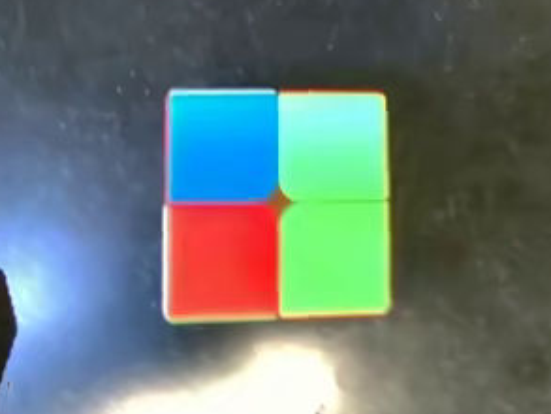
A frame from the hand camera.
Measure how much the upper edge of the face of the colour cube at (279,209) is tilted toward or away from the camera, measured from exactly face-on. 4 deg toward the camera
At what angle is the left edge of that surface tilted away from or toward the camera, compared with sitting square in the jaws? 6 deg toward the camera
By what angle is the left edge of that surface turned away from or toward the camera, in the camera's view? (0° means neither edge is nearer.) 3 deg toward the camera
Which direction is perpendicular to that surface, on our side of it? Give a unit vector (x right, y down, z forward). (0.05, 0.07, -1.00)
